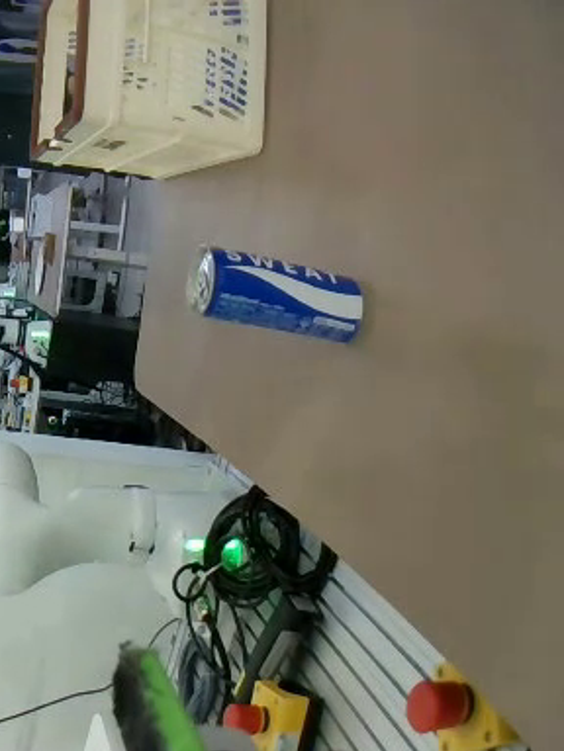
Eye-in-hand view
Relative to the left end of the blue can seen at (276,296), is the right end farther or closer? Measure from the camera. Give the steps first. Ends: right (362,318); left (189,277)
Axis, left to right (right, down, forward): [0.90, 0.17, 0.41]
Result: Farther.
